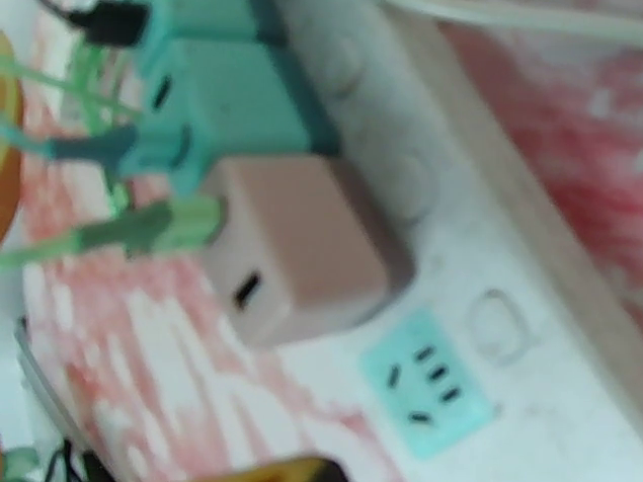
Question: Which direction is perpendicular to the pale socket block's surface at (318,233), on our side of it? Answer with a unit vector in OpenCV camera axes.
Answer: [0.51, -0.55, -0.66]

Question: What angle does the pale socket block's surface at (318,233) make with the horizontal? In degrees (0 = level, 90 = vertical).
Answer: 90 deg

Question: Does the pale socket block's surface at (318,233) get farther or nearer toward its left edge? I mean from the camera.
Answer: nearer

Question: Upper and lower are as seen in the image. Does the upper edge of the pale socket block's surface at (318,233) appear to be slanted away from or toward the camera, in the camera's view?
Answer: away

